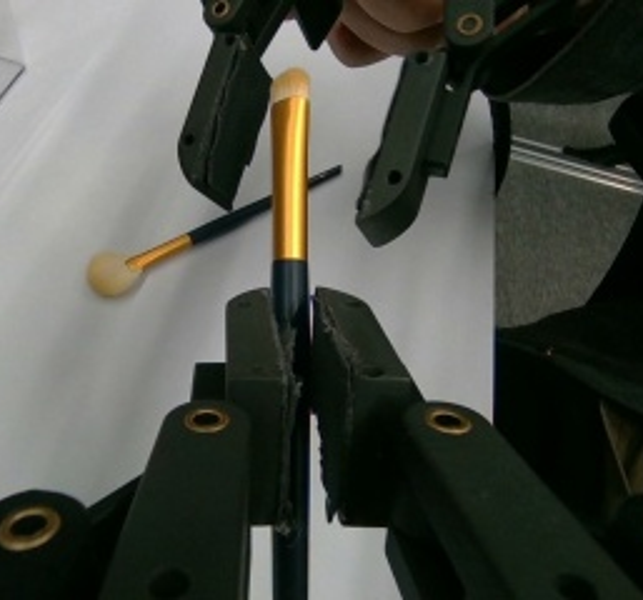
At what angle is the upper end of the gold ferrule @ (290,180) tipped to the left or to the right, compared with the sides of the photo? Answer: 0 degrees
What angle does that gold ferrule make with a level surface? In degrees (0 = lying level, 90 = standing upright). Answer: 24 degrees
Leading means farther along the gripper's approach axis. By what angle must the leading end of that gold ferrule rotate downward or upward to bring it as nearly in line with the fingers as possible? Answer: Turn it 64 degrees down
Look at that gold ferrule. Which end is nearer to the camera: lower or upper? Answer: Lower
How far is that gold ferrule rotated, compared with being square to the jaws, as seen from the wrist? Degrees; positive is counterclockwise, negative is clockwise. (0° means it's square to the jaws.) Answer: -1
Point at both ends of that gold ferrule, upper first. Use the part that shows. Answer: (290,98) and (289,258)
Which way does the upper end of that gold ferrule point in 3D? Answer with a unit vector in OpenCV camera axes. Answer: (0.00, -0.99, 0.14)
